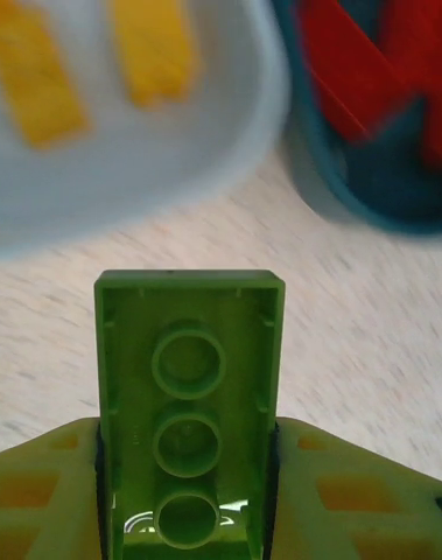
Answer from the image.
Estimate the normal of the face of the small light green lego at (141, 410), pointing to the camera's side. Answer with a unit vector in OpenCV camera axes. x=0.12, y=0.22, z=-0.97
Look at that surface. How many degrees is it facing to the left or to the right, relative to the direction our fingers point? to the right by 3 degrees
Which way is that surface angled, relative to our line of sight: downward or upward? downward
